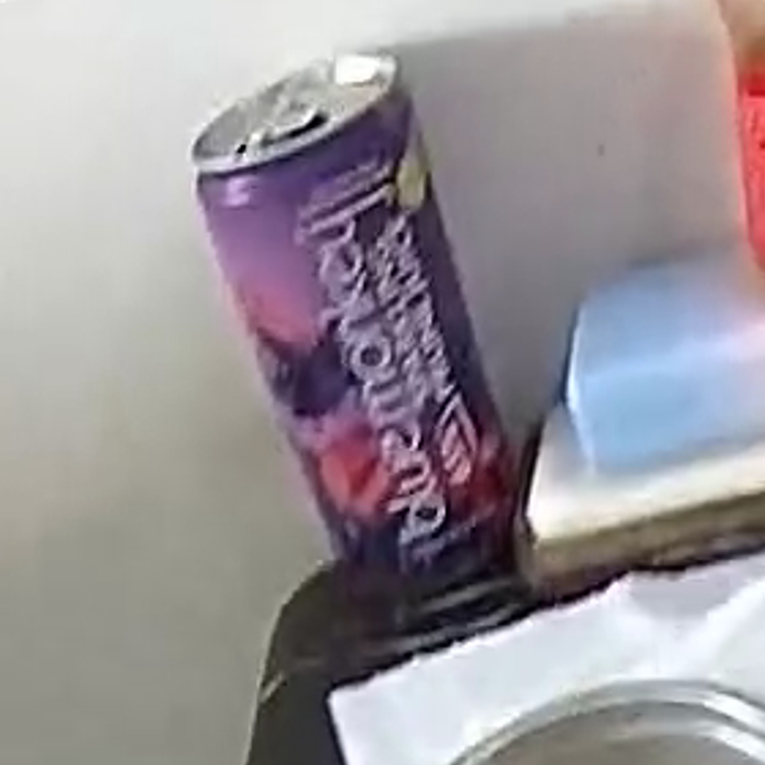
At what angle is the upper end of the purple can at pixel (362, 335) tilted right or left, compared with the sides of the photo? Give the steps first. Ends: upper (288, 72); lower (451, 596)
Result: Left by 17°.
